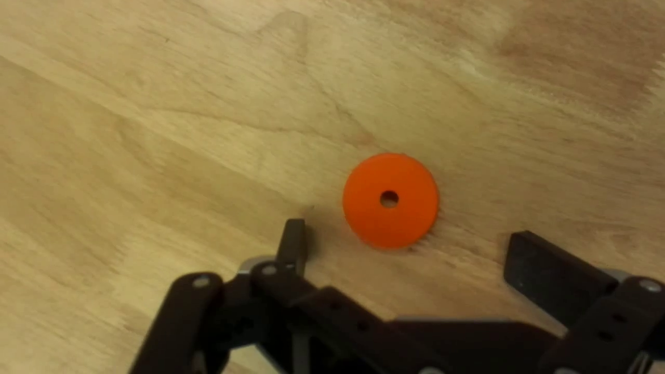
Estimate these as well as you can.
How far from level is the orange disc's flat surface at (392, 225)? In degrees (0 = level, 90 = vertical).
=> 2 degrees.
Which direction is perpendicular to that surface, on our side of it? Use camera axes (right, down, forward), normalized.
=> (-0.17, 0.05, -0.98)
